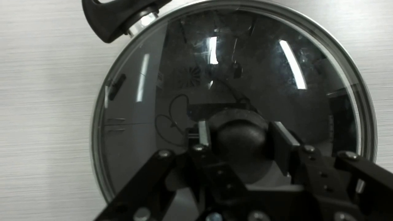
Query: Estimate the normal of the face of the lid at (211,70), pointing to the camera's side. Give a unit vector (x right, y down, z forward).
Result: (-0.03, 0.10, -0.99)
